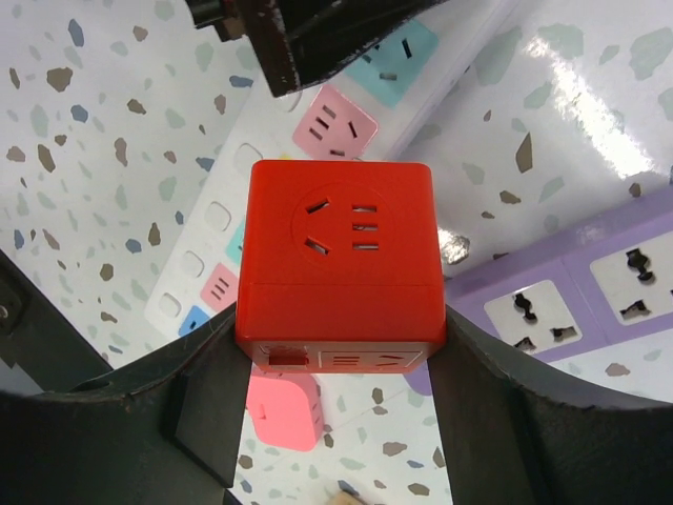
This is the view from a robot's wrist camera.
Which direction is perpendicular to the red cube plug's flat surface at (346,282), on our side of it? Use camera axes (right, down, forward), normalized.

(0.04, -0.44, -0.90)

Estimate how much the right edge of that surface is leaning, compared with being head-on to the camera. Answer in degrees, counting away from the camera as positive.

4

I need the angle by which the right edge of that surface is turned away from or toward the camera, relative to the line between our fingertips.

3 deg away

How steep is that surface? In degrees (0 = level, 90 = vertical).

52 deg

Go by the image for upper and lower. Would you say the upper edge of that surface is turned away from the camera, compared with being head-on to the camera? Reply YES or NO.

YES

